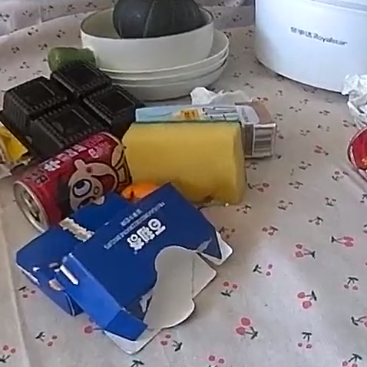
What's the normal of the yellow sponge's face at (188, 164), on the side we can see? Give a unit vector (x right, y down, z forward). (-0.21, 0.54, -0.81)
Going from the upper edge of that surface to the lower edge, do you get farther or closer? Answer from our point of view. farther
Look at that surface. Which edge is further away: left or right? the left edge
